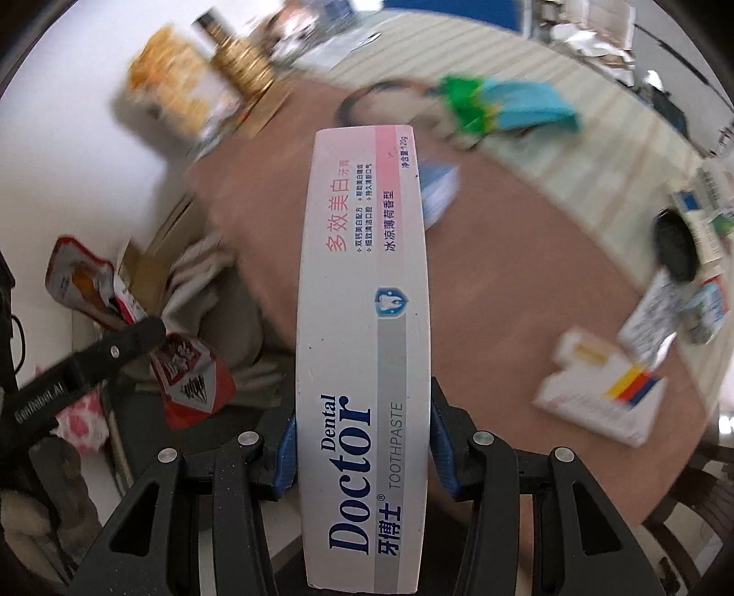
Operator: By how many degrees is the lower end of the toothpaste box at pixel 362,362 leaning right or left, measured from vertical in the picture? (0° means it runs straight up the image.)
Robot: 1° right.
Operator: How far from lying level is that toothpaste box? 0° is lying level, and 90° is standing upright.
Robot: 1°.
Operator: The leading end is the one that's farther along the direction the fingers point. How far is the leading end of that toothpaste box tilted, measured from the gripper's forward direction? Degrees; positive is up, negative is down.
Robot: 64
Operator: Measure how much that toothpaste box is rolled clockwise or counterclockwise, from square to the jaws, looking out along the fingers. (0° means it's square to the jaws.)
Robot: 2° counterclockwise.
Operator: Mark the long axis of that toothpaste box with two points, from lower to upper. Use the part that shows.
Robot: 369,595 and 357,124
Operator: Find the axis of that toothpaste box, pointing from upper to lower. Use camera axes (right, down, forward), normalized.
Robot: x=0.03, y=0.97, z=-0.25
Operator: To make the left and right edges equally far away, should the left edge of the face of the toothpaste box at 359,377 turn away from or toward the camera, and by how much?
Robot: Turn it 4° toward the camera.
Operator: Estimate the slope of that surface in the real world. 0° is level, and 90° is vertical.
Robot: 15°.
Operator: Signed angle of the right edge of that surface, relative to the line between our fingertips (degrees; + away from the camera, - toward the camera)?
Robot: -3
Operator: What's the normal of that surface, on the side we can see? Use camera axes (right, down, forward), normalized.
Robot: x=-0.05, y=-0.25, z=-0.97
